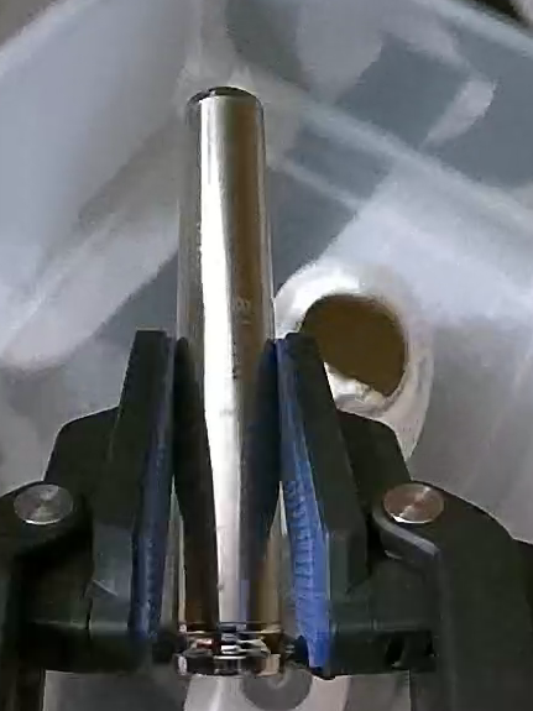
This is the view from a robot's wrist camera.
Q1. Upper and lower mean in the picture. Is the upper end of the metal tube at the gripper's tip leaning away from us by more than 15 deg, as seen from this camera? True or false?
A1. true

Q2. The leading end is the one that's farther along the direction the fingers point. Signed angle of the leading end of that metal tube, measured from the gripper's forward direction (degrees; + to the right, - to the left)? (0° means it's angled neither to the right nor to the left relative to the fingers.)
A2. 0

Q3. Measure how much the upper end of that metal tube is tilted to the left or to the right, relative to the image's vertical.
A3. 0 deg

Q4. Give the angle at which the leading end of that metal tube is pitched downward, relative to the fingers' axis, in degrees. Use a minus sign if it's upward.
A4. -34

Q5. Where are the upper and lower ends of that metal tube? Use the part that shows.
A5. <225, 87> and <230, 673>

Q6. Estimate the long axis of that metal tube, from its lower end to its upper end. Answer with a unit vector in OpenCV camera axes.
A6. [-0.04, -0.89, 0.45]

